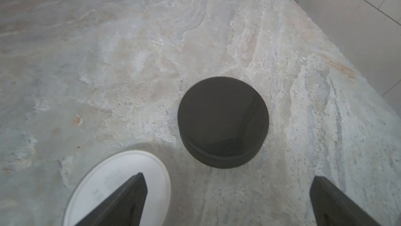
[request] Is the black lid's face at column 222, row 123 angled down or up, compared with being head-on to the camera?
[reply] up
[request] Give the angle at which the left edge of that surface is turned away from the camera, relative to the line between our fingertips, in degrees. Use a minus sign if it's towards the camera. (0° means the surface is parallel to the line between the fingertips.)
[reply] -5
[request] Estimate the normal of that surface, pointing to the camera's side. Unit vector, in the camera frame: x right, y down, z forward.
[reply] (-0.03, -0.54, -0.84)
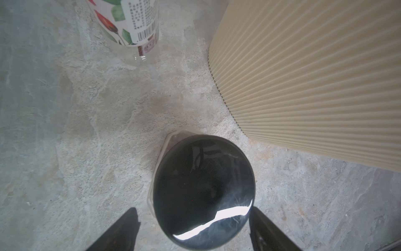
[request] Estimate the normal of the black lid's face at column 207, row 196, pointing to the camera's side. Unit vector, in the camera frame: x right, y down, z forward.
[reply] (0.23, -0.20, -0.95)
